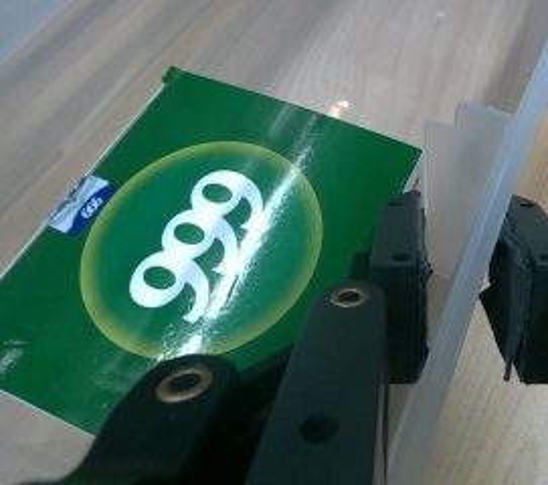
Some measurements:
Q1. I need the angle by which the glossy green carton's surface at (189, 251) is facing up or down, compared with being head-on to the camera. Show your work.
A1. Normal (right, down, forward): (-0.28, -0.39, -0.88)
Result: 24° up

